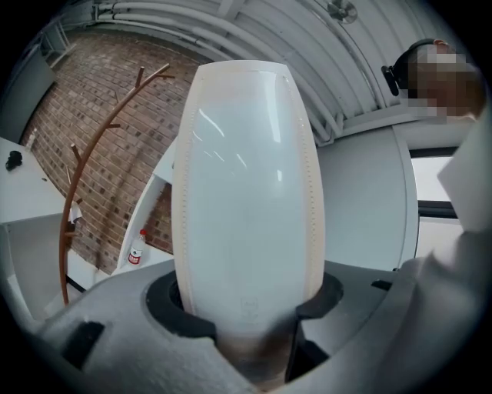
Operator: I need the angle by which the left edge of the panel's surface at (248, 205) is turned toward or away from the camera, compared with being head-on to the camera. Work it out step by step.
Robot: Normal (right, down, forward): (0.02, -0.10, -0.99)
Result: toward by 3°
